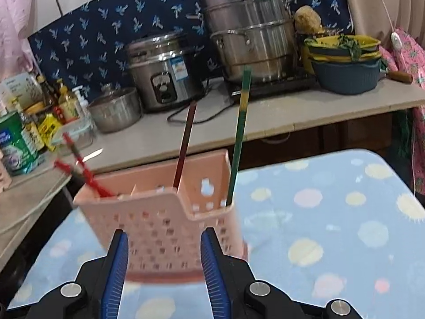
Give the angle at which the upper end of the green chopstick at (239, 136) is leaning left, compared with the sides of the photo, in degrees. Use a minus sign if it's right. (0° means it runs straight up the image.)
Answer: -8
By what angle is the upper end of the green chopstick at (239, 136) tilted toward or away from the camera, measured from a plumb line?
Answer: Toward by 2 degrees
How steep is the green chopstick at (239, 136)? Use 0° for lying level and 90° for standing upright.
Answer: 71 degrees
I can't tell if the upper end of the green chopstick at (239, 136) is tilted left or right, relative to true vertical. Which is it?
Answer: Right
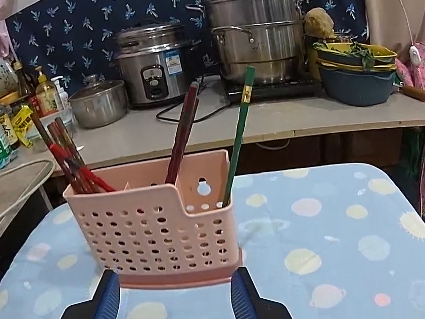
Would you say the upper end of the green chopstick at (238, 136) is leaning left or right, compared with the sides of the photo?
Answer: Right
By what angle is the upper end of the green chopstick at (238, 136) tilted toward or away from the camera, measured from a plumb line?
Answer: Away by 14 degrees
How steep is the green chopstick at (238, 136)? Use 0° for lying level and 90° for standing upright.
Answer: 66 degrees
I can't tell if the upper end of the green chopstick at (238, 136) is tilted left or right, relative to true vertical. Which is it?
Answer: Right
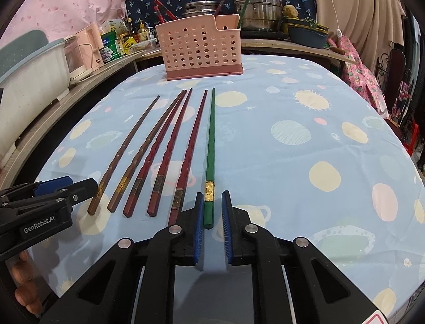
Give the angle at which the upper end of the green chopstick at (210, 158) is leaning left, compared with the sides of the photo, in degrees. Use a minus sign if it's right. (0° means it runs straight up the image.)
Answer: -2
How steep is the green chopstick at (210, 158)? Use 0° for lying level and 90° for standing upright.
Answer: 0 degrees
